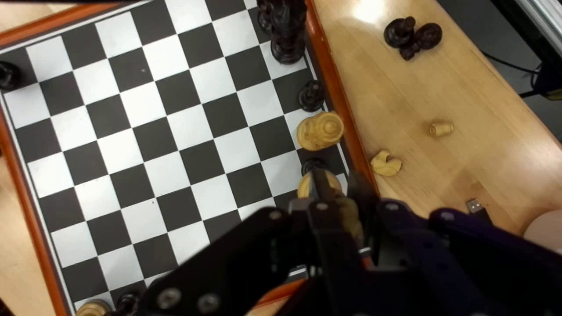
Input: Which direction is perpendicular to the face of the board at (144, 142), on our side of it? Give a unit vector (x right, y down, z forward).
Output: [-0.01, 0.01, -1.00]
